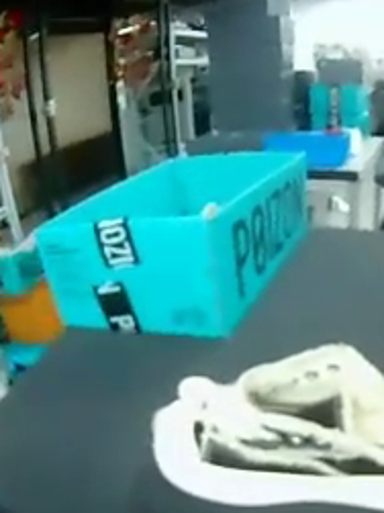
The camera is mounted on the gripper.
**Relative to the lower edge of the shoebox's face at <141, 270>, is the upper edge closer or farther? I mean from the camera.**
Closer

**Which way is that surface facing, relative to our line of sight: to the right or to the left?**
Left

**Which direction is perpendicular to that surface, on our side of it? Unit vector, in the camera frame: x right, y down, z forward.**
(-0.44, 0.39, -0.81)

